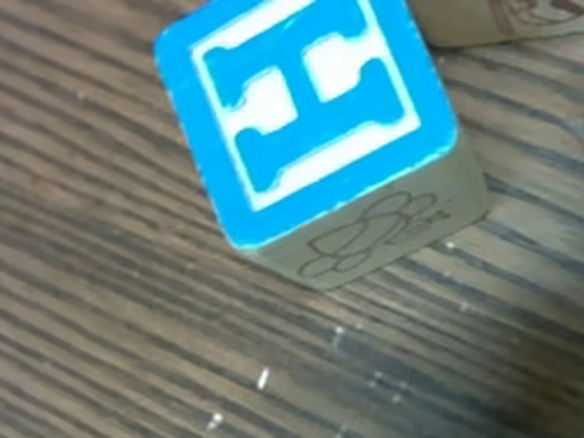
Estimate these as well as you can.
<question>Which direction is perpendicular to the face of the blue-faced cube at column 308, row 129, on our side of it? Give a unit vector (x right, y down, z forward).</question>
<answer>(-0.37, -0.23, -0.90)</answer>
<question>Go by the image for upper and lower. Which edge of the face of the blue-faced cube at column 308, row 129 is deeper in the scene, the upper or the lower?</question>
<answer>The upper edge</answer>
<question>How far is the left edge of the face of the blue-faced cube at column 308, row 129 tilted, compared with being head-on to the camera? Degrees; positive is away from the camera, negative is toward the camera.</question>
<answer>21</answer>
